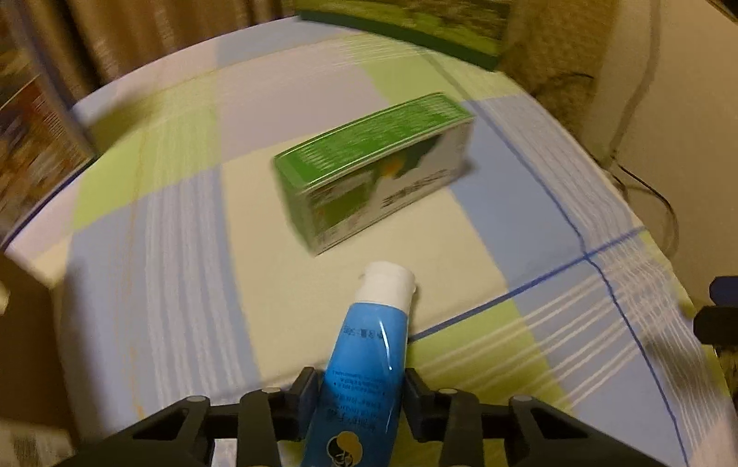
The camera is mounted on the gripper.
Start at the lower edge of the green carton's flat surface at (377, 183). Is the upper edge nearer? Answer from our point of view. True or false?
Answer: true
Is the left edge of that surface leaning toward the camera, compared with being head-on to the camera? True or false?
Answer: true
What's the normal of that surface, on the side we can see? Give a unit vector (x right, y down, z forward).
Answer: [0.58, 0.65, -0.50]
